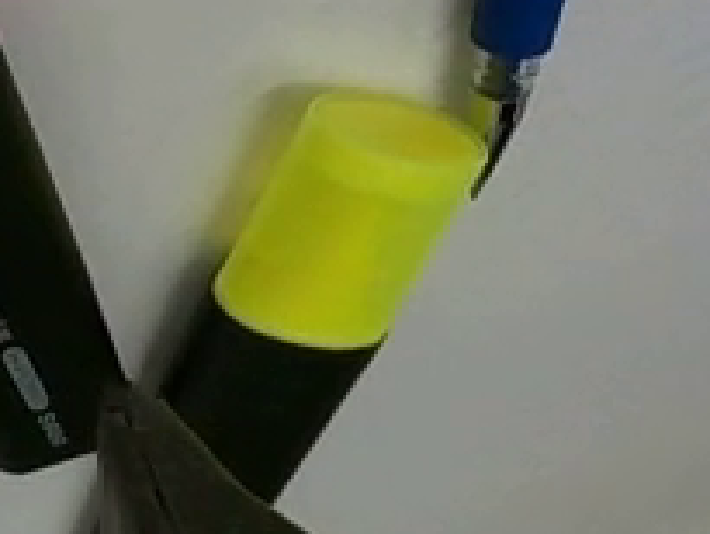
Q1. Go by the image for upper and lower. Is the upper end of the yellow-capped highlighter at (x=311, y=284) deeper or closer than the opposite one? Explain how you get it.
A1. Ends: upper (x=413, y=98); lower (x=211, y=467)
Axis, lower to upper (right, down, forward): (0.42, -0.76, -0.51)
Result: closer

